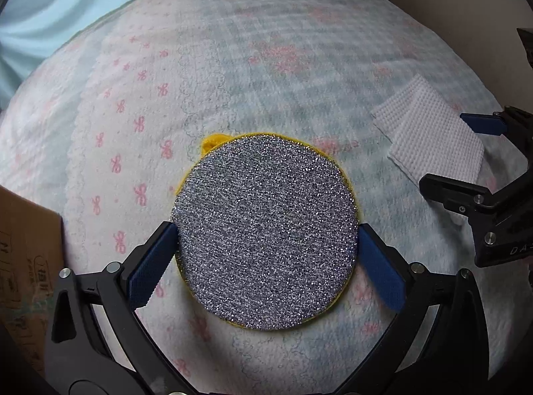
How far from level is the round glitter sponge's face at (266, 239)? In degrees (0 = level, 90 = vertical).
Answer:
4°.
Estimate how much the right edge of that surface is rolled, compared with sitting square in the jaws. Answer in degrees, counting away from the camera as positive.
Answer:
-2
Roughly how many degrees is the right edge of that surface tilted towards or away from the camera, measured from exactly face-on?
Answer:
2° towards.
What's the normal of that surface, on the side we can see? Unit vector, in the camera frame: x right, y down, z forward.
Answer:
x=-0.03, y=-0.17, z=-0.99
